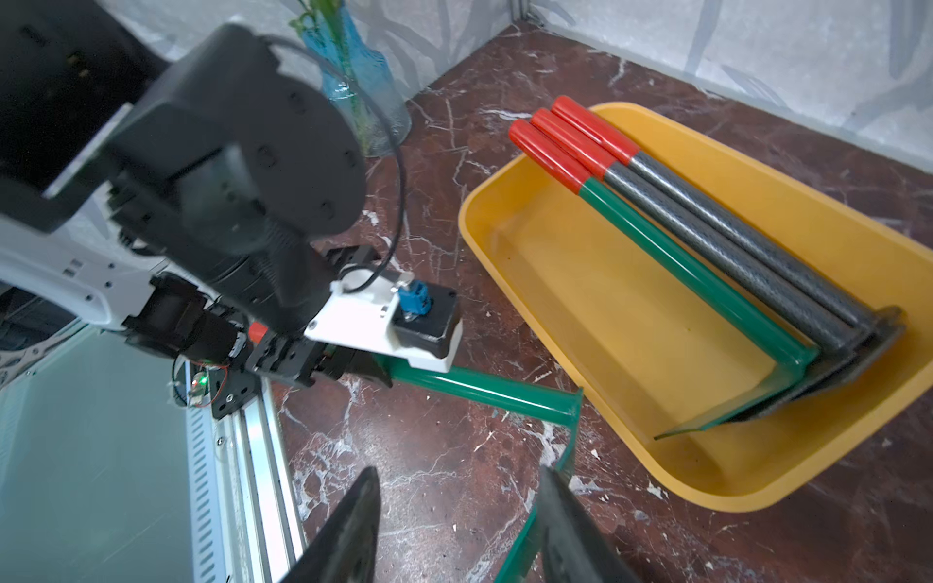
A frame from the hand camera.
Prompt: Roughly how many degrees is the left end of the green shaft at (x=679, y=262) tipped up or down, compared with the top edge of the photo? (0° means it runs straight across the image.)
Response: 39° up

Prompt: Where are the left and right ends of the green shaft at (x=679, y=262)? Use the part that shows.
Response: (x=583, y=183) and (x=806, y=366)

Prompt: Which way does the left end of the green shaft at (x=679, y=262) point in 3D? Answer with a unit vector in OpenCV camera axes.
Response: [-0.62, -0.70, 0.36]

